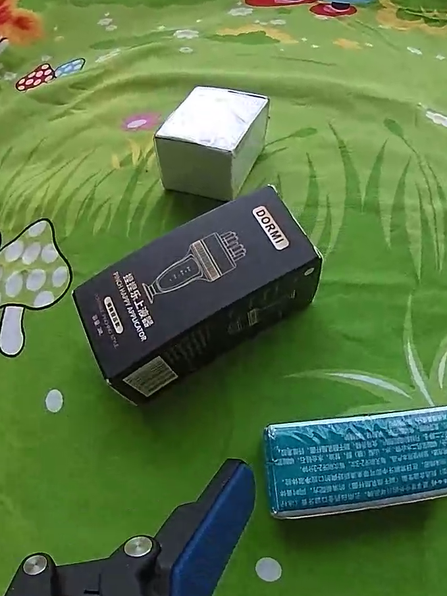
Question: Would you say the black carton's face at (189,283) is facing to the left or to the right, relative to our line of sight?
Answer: To the left

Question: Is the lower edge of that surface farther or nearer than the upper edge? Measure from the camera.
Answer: Nearer

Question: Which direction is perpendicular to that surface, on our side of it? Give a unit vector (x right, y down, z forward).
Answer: (-0.12, -0.40, -0.91)

